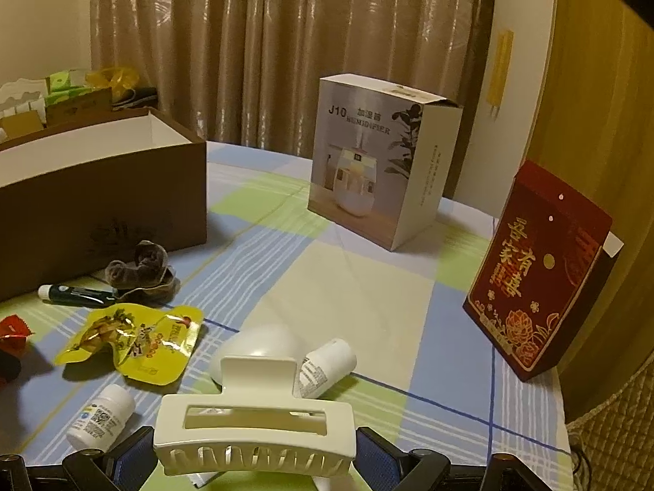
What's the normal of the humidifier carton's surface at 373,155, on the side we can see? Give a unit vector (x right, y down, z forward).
(-0.61, 0.32, -0.73)
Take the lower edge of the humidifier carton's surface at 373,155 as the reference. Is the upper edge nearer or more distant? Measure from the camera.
Nearer.
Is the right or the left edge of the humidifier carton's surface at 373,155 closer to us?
Right.
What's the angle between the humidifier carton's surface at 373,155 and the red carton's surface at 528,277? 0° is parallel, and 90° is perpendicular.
30 degrees.
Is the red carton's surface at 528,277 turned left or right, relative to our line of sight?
Left.
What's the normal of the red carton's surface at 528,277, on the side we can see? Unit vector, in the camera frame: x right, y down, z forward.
(-0.91, 0.06, -0.41)
